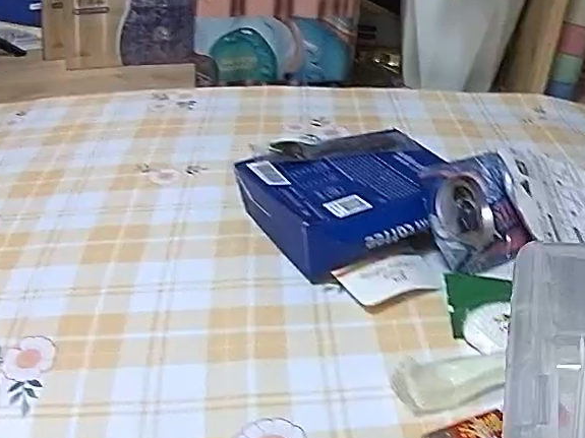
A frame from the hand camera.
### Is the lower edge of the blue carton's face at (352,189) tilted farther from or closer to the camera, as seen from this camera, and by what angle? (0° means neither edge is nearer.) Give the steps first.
Normal (right, down, forward): (0.02, -0.84, -0.55)
Result: closer to the camera by 59°

